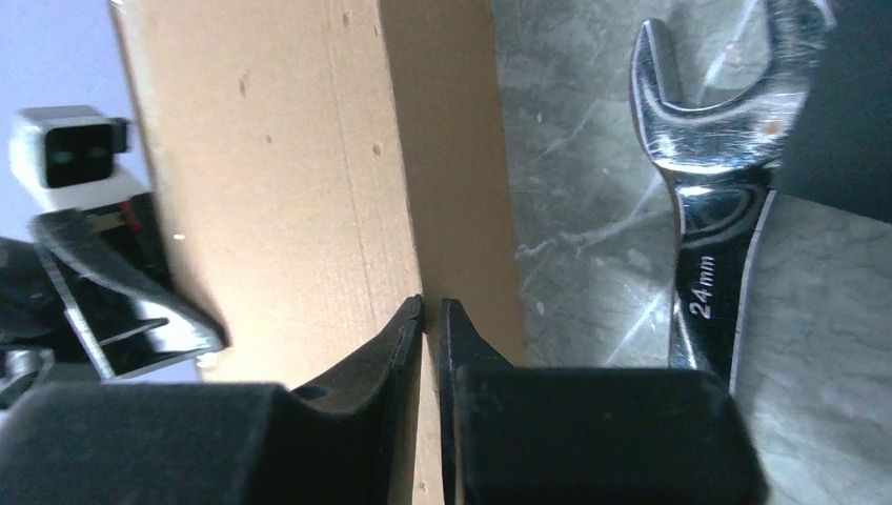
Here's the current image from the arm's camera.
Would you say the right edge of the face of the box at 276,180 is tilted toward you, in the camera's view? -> Yes.
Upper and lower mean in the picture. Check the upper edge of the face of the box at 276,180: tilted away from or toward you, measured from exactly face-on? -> Toward me.
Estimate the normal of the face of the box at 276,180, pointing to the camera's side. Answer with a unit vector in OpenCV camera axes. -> x=-0.58, y=0.24, z=-0.78
